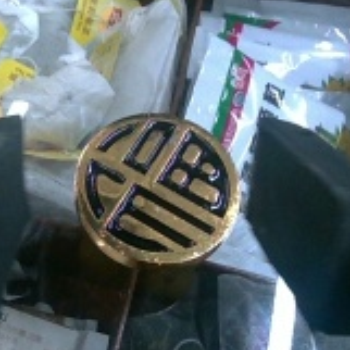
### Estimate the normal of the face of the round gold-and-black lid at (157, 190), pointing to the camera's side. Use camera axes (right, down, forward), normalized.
(0.15, -0.37, -0.92)

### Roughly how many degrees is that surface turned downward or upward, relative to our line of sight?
20° up

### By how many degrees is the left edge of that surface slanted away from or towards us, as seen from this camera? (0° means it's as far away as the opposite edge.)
7° towards

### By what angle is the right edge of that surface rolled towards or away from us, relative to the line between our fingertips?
0°

